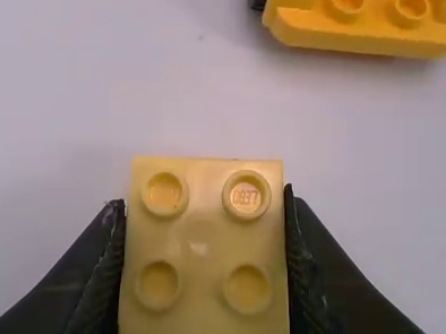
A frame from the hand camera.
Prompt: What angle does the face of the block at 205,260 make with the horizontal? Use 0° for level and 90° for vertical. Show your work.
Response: Normal (right, down, forward): (0.01, -0.18, -0.98)
Up: (0.11, -0.22, -0.97)
Result: 6 degrees

